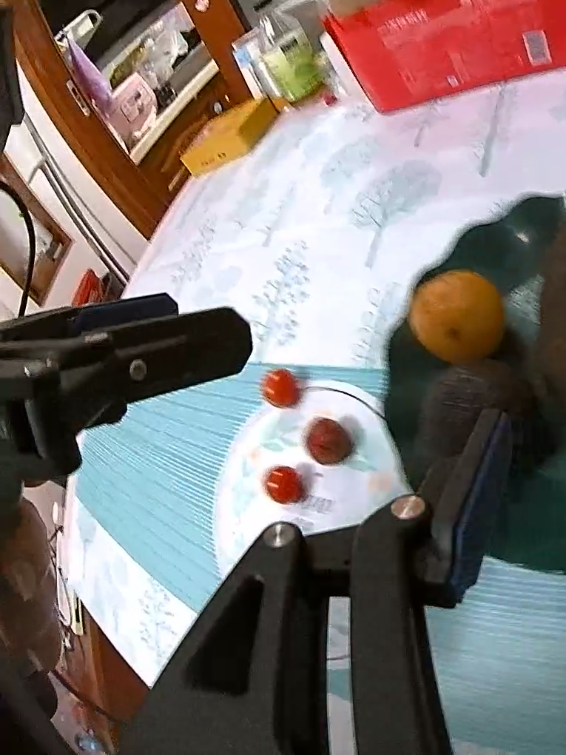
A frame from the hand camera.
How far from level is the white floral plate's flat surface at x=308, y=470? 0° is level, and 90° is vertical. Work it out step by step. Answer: Normal (right, down, forward): x=-0.66, y=-0.40, z=-0.63
Up: x=-0.67, y=-0.40, z=-0.63
Result: 0°
